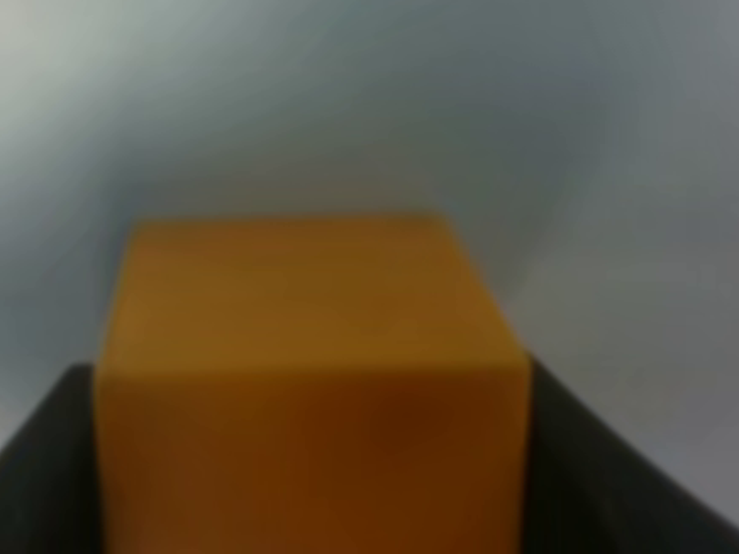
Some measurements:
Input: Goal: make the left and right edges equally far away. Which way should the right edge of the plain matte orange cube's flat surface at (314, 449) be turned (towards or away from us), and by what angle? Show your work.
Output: Normal (right, down, forward): x=0.17, y=0.28, z=-0.94
Result: Turn it 7 degrees towards us.
